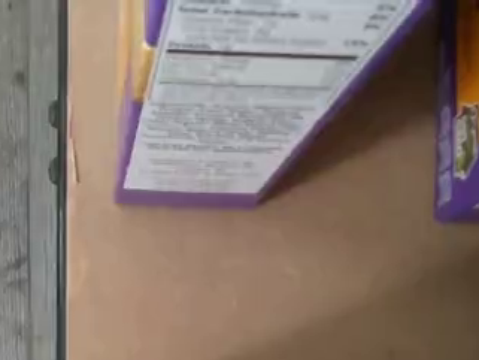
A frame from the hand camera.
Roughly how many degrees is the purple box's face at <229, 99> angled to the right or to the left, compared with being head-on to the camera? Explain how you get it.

Normal (right, down, forward): (0.00, 0.97, -0.25)
Result: To the right by 1°.

